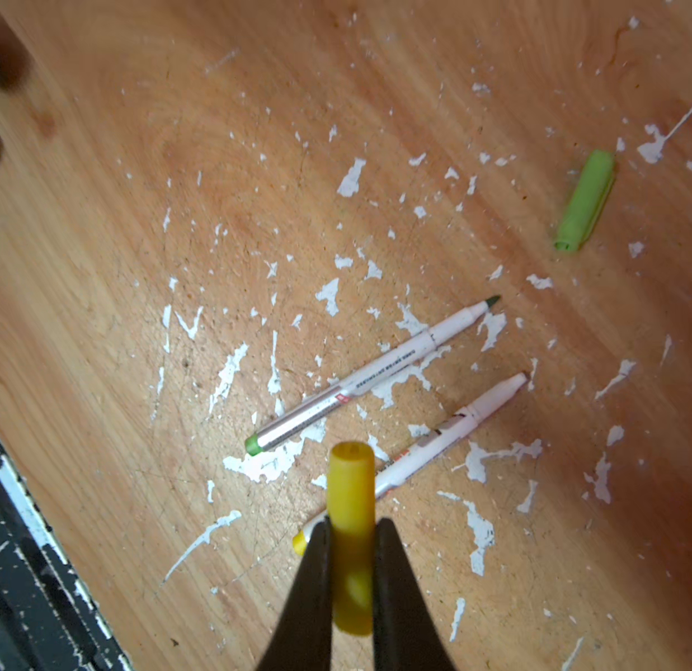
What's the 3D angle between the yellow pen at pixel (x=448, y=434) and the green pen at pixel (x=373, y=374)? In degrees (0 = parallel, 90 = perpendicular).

7 degrees

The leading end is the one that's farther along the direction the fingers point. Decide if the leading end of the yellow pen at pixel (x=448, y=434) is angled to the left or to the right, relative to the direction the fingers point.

to the right

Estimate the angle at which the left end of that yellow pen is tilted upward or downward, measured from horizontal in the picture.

37 degrees downward

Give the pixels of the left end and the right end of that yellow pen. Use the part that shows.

(x=372, y=492) and (x=526, y=374)

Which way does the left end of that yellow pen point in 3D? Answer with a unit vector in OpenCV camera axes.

x=-0.81, y=0.58, z=0.04

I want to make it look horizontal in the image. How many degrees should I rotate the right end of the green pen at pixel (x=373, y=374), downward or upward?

turn it 31 degrees downward

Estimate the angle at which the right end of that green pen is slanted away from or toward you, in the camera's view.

5 degrees toward me

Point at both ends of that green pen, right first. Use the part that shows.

(x=499, y=298) and (x=246, y=450)

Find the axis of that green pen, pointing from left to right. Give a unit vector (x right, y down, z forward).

x=0.86, y=-0.49, z=-0.10

